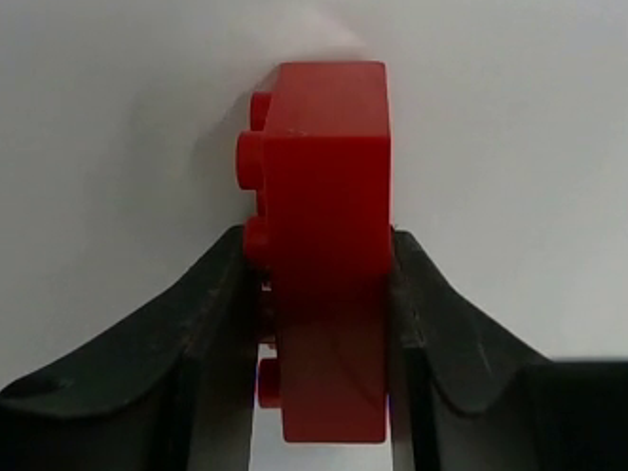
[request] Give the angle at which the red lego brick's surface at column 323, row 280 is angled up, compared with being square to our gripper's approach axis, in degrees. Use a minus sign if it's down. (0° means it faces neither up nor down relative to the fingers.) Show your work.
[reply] Normal (right, down, forward): [-0.04, 0.56, -0.83]
Fingers: [0.03, -0.83, 0.56]
Result: 22
